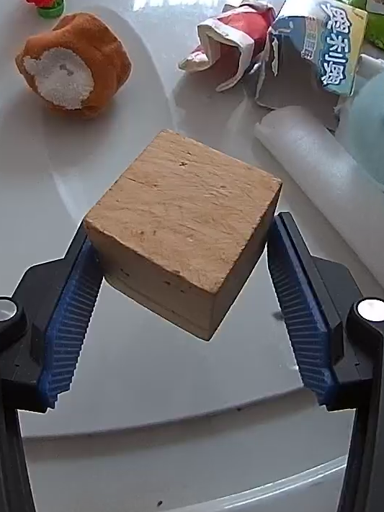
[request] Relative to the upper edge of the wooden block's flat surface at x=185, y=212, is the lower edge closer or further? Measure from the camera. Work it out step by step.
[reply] Normal (right, down, forward): (0.03, -0.44, -0.90)
Result: Closer
